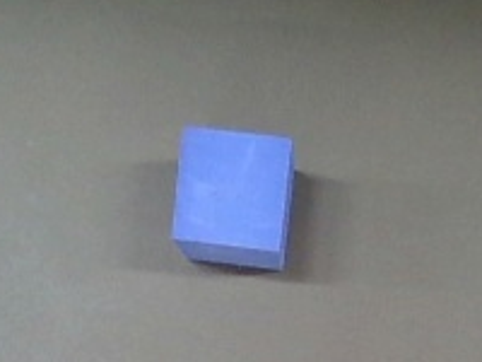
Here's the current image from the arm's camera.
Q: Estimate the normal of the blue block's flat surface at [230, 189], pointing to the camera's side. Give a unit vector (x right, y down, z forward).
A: x=0.00, y=-0.19, z=-0.98
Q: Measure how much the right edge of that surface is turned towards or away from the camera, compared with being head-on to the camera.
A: 1 degree towards
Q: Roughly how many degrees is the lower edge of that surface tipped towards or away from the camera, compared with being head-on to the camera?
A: 10 degrees towards
